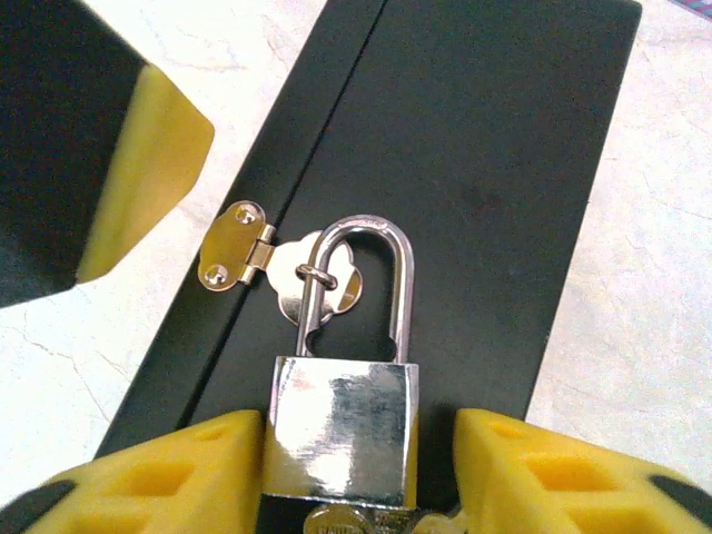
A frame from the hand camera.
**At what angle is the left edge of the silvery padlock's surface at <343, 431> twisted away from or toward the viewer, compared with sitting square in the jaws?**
2 deg away

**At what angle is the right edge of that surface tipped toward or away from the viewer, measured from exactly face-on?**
4 deg toward

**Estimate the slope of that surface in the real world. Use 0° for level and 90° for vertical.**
5 deg

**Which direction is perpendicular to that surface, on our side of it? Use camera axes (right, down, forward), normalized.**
(-0.04, -0.31, -0.95)

